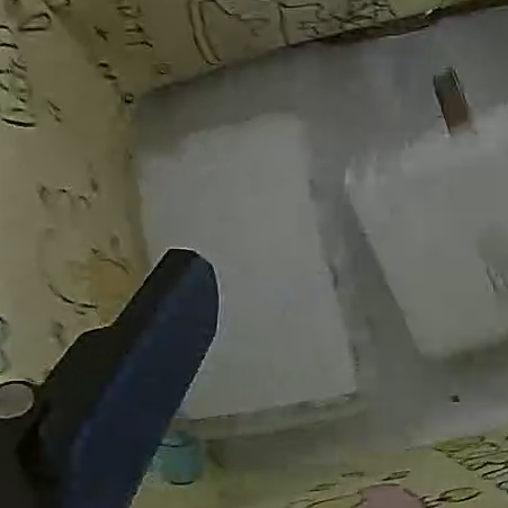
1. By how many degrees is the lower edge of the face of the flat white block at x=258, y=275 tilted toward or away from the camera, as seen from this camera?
4° toward the camera
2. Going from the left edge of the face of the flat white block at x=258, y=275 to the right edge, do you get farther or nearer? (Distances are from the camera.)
Nearer
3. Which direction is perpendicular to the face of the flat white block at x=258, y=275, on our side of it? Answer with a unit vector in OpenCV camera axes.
x=-0.30, y=-0.09, z=-0.95
